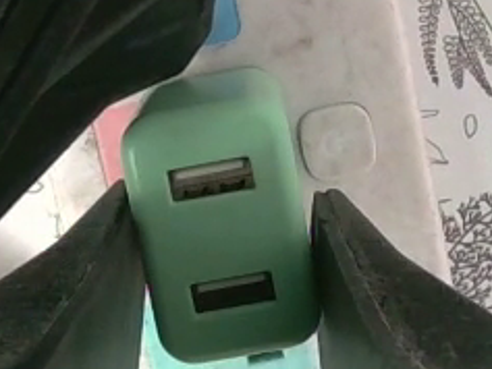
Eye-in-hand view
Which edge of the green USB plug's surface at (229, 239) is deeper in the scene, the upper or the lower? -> Lower.
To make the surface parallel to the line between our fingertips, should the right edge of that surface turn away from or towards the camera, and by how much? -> Turn it 2 deg towards the camera.
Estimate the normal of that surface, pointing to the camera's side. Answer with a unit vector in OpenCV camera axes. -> (0.04, 0.23, -0.97)
